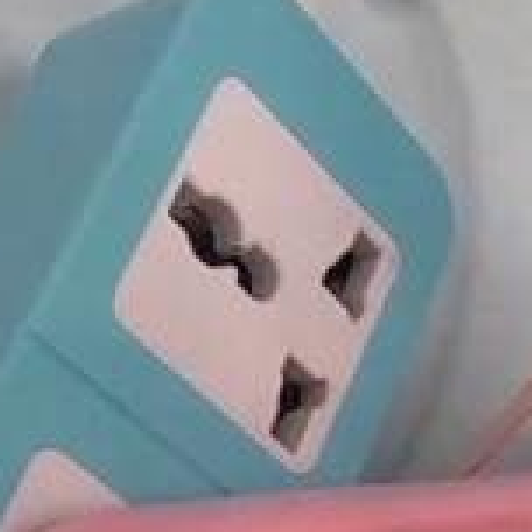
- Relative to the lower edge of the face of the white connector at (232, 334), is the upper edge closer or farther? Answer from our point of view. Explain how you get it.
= Normal (right, down, forward): [0.66, -0.15, -0.73]
Result: farther
